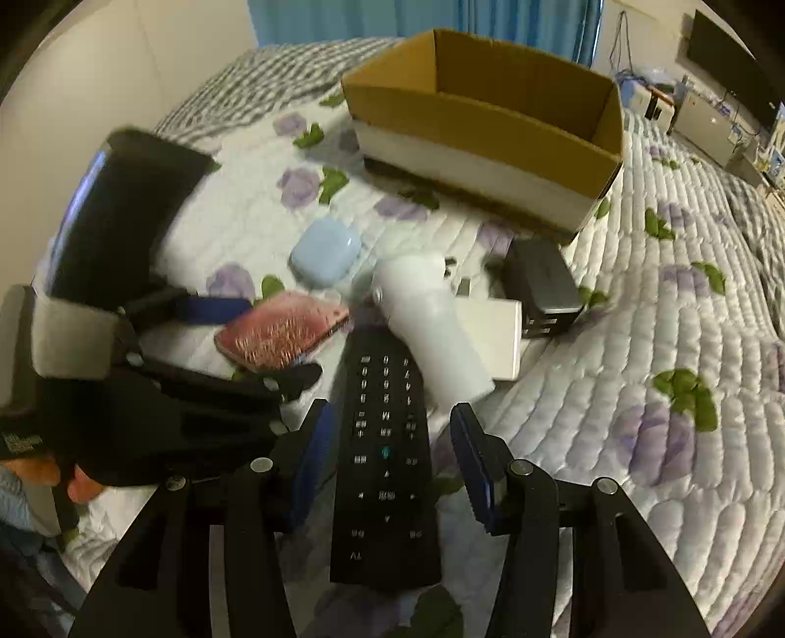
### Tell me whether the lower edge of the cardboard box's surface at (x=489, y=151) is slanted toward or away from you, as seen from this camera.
away

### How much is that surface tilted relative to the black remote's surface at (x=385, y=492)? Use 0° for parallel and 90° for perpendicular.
61°

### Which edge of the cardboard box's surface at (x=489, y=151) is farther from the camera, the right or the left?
left

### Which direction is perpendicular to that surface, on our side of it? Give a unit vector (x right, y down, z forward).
x=-0.47, y=0.83, z=-0.29

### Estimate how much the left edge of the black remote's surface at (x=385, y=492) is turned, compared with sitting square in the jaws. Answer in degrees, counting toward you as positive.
1

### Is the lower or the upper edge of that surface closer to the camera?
lower

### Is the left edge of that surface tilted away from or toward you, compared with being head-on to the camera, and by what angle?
0°

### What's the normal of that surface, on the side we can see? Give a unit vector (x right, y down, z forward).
x=0.03, y=-0.78, z=-0.62

